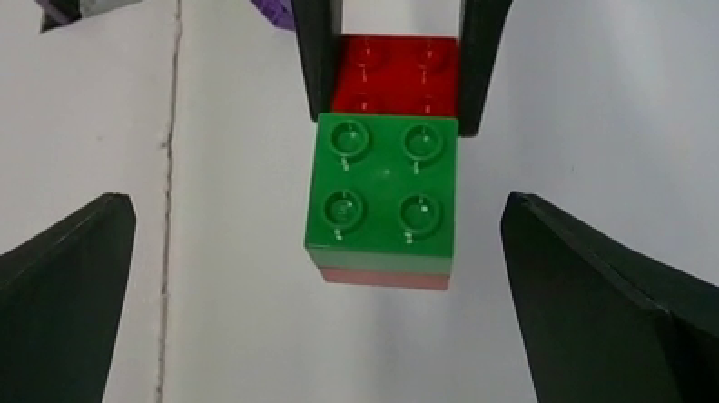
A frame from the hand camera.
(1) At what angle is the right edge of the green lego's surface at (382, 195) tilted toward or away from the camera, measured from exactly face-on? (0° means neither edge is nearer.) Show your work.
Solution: Normal (right, down, forward): (-0.09, -0.32, -0.94)
Result: 3° toward the camera
